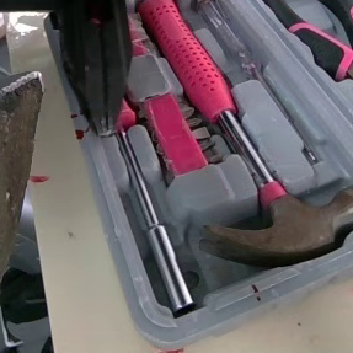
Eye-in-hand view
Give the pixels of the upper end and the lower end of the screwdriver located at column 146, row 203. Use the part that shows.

column 112, row 104 and column 184, row 313

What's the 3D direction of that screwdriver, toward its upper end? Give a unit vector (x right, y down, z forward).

(-0.33, -0.79, 0.52)

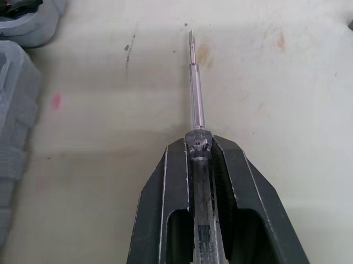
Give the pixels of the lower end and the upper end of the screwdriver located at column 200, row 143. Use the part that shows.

column 209, row 263 and column 190, row 30

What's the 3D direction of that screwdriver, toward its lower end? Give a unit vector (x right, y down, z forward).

(0.01, 0.84, -0.54)

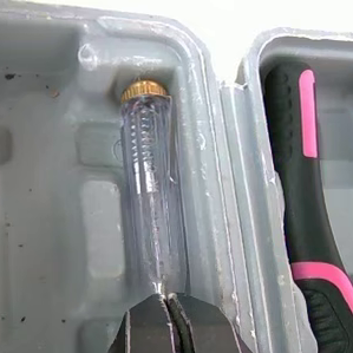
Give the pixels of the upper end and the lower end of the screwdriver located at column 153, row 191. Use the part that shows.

column 144, row 80 and column 160, row 294

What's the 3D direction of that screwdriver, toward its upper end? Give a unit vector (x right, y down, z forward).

(-0.09, -0.92, 0.37)

